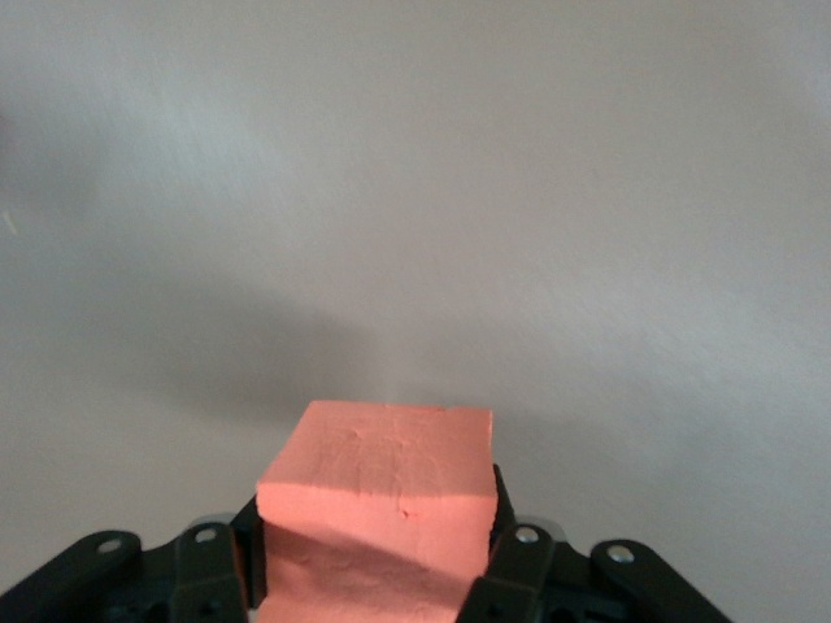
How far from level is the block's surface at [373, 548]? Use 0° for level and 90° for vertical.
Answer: 5°
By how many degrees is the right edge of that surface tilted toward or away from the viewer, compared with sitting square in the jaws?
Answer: toward by 1°
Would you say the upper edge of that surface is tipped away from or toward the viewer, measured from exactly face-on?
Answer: toward
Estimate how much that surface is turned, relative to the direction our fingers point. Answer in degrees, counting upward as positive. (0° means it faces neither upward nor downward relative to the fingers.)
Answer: -6
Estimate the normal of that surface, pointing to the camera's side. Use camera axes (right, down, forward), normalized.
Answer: [-0.03, 0.18, -0.98]
